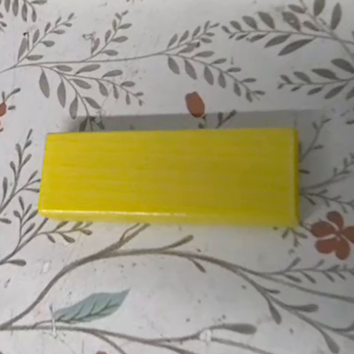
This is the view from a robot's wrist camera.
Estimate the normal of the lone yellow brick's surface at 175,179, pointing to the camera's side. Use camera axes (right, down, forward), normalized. x=-0.21, y=-0.23, z=-0.95
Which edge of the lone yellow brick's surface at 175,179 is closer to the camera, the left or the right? the right edge
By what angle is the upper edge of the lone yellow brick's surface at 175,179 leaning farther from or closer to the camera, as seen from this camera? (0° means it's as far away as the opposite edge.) 13 deg farther from the camera
